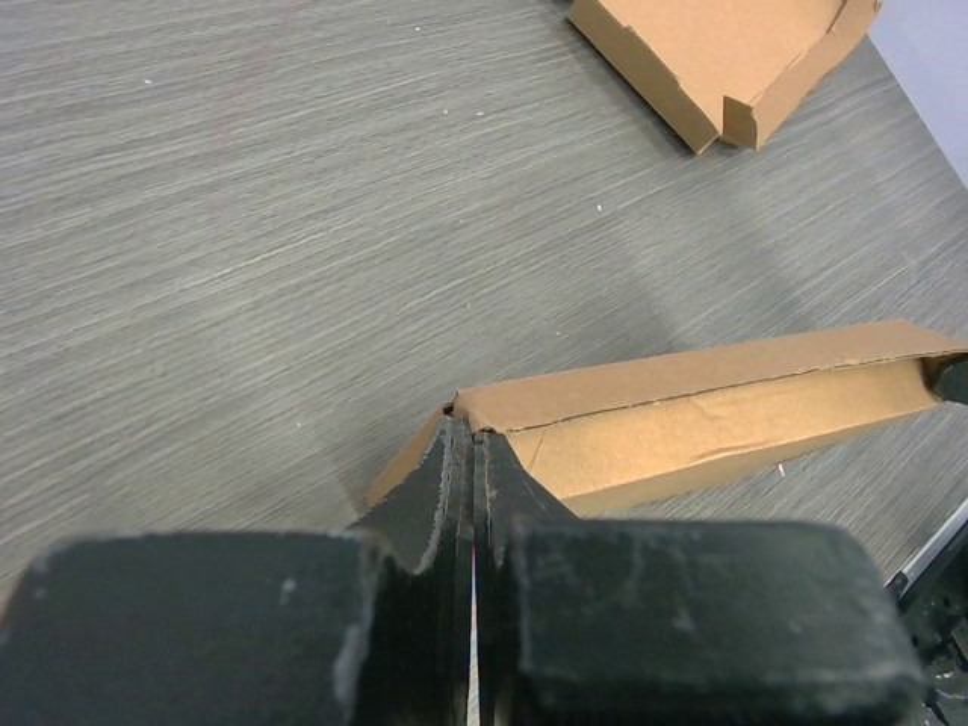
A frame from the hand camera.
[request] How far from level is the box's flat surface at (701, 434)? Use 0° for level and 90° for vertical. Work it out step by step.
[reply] Normal (right, down, forward): x=0.34, y=-0.27, z=-0.90
Up: x=0.34, y=-0.27, z=-0.90
Result: 0°
